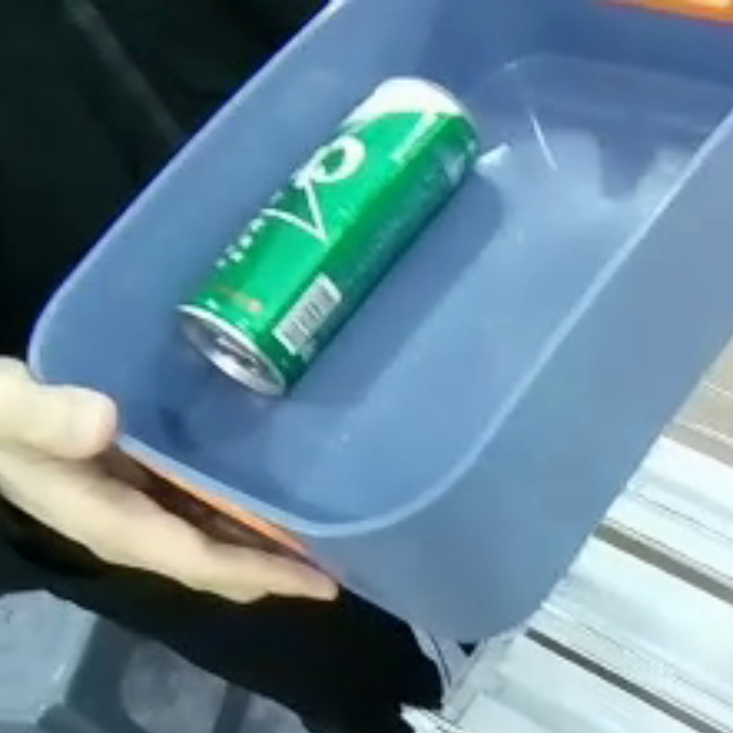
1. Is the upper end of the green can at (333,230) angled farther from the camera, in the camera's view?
yes
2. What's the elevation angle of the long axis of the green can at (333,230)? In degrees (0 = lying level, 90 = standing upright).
0°
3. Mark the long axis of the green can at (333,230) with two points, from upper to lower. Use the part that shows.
(458,101) and (215,366)
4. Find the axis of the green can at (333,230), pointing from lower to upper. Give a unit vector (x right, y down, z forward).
x=0.61, y=-0.74, z=0.28
